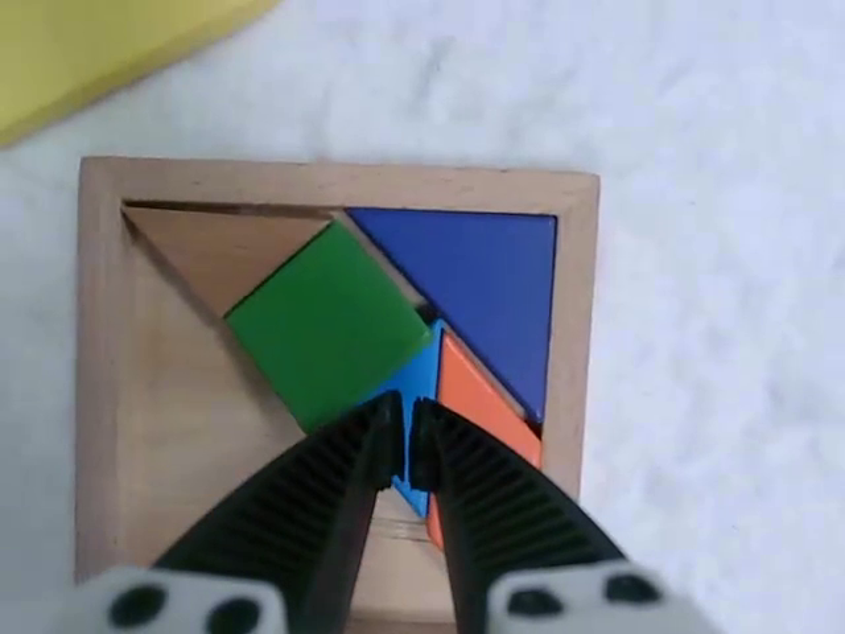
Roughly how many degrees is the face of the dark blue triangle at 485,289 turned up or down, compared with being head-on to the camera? 1 deg down.
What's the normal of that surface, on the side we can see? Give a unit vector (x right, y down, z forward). x=-0.06, y=0.07, z=-1.00
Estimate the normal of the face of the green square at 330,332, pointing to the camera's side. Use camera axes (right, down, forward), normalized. x=-0.12, y=0.01, z=-0.99
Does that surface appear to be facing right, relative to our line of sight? No.
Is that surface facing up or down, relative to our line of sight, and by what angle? 2 deg down.
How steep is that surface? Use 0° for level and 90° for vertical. 5 deg.
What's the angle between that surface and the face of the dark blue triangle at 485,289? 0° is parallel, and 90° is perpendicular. 5 deg.
